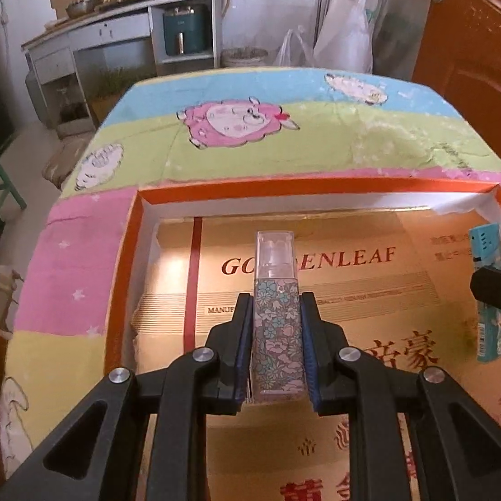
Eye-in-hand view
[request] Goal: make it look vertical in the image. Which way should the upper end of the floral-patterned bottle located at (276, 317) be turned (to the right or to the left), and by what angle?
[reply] 0 deg.
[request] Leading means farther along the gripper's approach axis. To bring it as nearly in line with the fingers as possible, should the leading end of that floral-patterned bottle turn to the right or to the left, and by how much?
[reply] 0 deg.
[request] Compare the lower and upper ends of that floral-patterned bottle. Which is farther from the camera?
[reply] Upper.
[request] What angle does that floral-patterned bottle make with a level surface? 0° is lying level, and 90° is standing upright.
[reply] 0 deg.
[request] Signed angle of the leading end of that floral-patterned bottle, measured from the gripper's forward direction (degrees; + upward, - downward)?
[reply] 36
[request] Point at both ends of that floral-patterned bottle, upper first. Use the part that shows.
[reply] (276, 231) and (277, 403)
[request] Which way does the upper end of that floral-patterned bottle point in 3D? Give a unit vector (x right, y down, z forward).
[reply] x=0.05, y=-0.83, z=0.56
